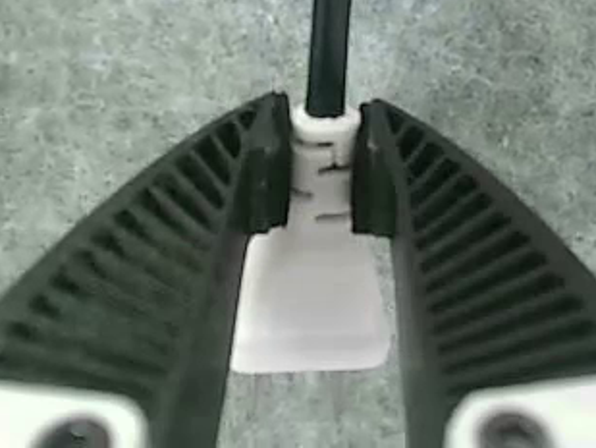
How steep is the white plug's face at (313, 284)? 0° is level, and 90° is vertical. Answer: 26°.
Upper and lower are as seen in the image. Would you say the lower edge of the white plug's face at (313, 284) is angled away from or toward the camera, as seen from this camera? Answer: Away from the camera.
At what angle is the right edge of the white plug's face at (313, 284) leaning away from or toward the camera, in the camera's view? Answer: 1° toward the camera.
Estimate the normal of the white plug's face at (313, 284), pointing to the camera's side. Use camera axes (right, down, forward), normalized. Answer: (-0.04, 0.53, -0.85)
